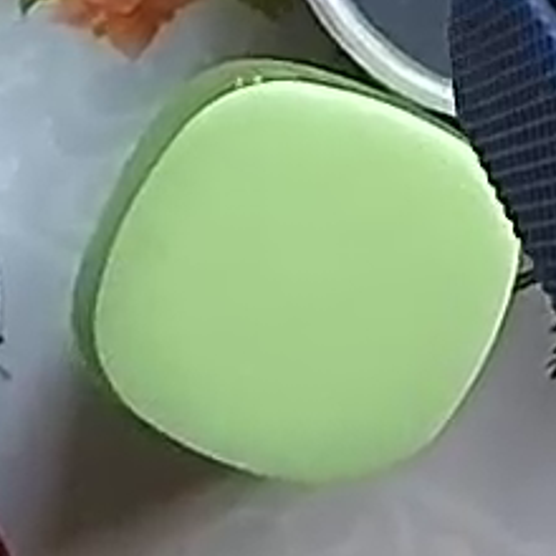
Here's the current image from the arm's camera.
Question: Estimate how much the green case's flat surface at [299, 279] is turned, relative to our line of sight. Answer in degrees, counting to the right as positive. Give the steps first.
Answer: Normal (right, down, forward): [0.05, 0.08, -1.00]
Result: 4

